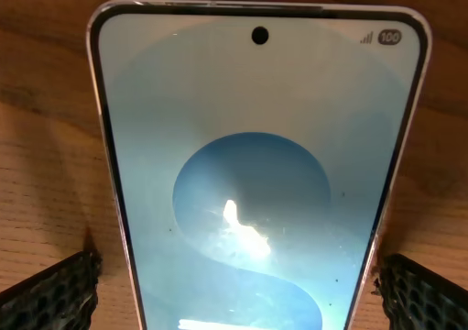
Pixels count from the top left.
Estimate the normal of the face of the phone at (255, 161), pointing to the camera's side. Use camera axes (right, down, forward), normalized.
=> x=0.02, y=0.41, z=-0.91
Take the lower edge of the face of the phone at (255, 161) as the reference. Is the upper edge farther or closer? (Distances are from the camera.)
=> Closer.
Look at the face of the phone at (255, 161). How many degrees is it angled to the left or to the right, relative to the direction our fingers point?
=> Right by 2 degrees.
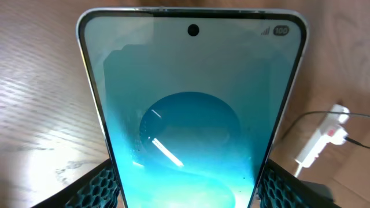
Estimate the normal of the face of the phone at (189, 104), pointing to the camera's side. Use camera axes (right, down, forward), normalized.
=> x=-0.02, y=0.50, z=-0.87
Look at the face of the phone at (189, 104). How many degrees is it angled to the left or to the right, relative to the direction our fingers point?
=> 0 degrees.
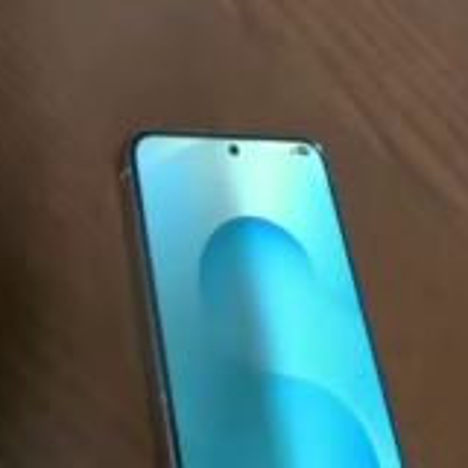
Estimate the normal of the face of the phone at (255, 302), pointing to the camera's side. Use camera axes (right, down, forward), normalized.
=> x=0.52, y=-0.35, z=-0.78
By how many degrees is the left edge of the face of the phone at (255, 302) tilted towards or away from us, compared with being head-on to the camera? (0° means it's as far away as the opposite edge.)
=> Towards by 34 degrees.
